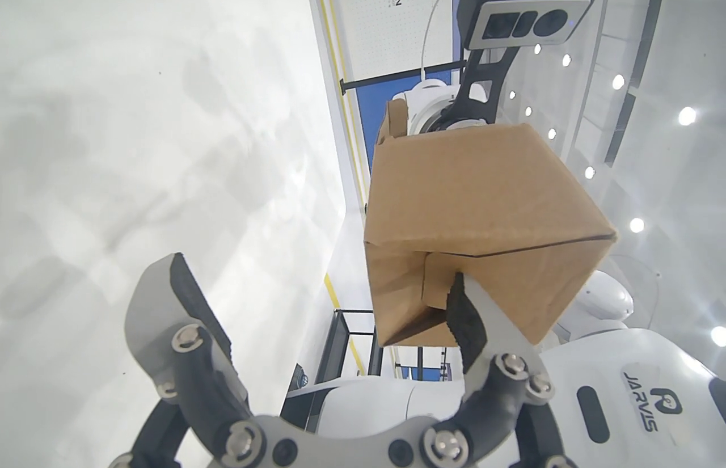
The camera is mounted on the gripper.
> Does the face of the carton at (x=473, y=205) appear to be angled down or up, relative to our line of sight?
Up
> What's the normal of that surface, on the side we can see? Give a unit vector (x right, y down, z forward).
x=-0.12, y=-0.72, z=-0.69
